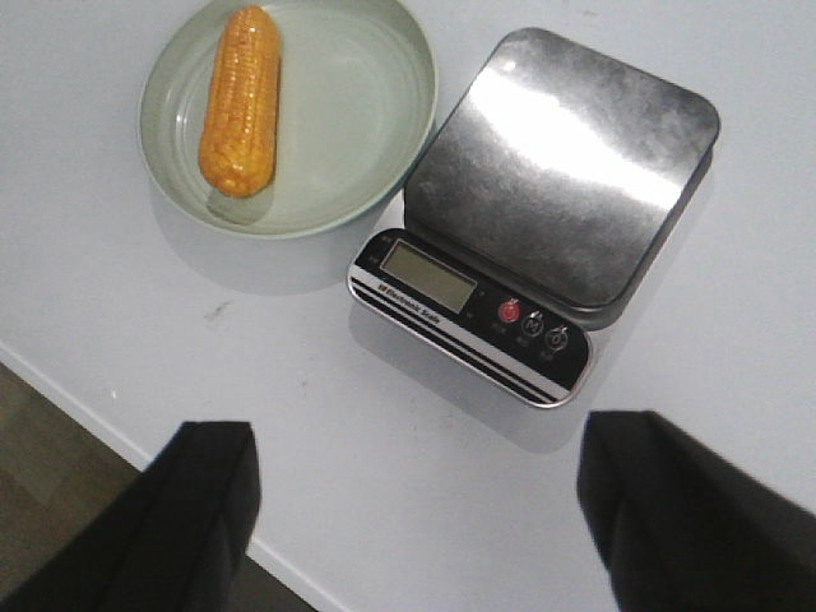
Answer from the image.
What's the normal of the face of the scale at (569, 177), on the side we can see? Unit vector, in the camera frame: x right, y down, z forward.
(-0.13, -0.28, -0.95)
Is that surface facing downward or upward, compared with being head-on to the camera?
up
